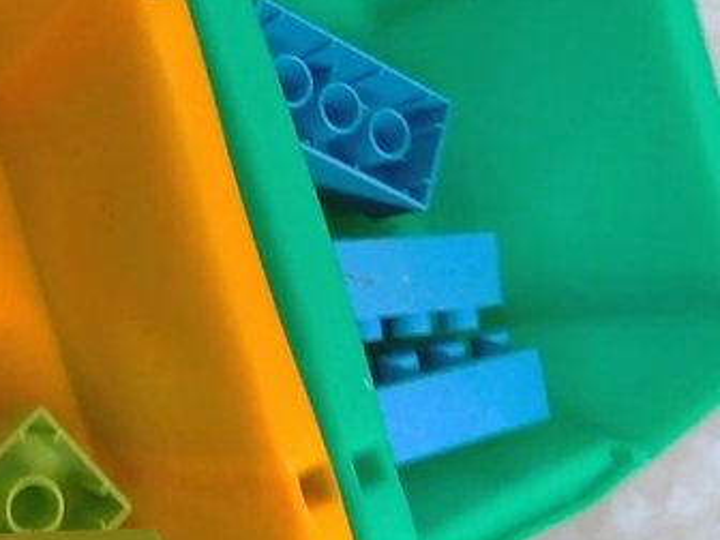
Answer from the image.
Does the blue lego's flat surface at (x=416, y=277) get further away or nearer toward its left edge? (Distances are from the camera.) nearer
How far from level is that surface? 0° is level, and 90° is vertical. 2 deg
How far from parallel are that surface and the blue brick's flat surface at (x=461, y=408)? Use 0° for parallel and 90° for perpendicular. 1 deg
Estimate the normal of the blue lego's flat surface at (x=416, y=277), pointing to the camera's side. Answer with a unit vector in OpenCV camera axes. (0.67, -0.09, -0.73)
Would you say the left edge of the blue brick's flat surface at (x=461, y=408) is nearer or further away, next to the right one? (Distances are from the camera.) nearer
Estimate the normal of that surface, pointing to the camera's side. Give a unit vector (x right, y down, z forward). (0.67, -0.11, -0.73)
